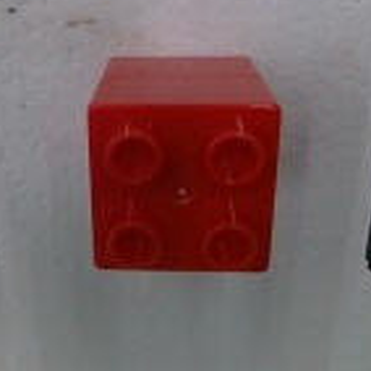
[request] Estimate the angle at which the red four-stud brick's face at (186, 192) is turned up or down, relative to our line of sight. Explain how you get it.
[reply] Normal (right, down, forward): x=0.02, y=0.38, z=-0.93
Result: 23 degrees down
